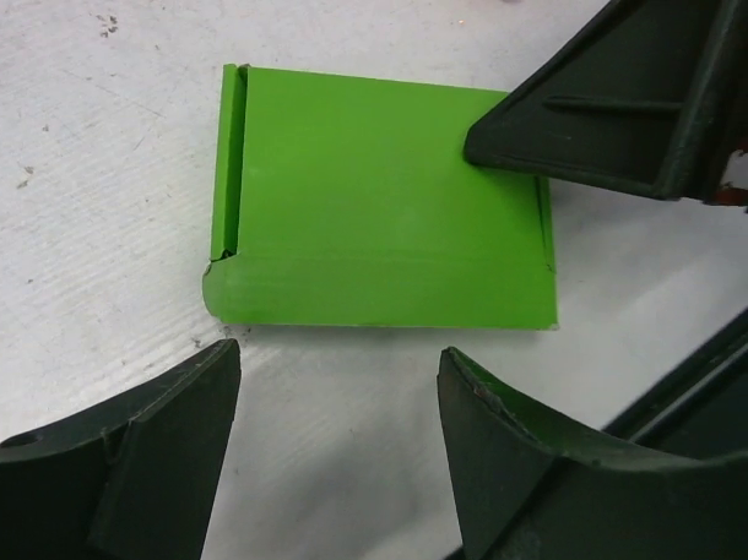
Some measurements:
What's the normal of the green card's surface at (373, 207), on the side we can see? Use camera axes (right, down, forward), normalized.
[0.21, -0.26, -0.94]

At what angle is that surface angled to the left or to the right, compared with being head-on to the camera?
13° right.

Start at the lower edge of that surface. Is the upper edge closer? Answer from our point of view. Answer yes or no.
No.

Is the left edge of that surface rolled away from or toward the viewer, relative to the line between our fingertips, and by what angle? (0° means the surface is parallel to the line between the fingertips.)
11° toward.

